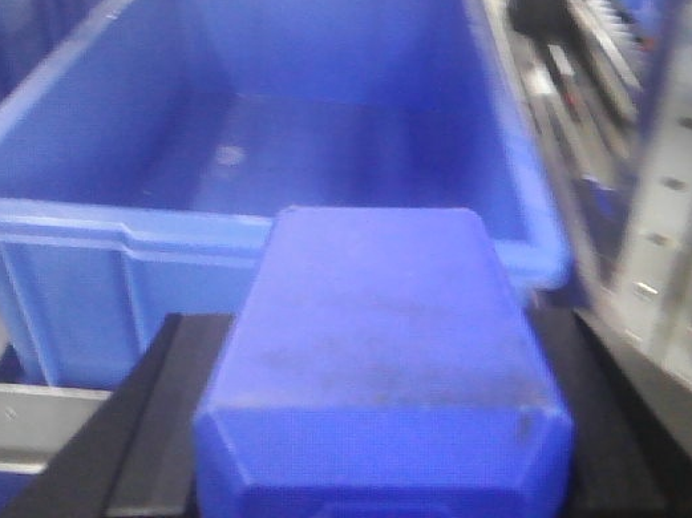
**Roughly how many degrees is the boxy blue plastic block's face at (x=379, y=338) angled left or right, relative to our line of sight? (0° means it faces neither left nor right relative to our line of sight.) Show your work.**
Normal (right, down, forward): (0.02, -0.89, -0.46)
Result: 4° right

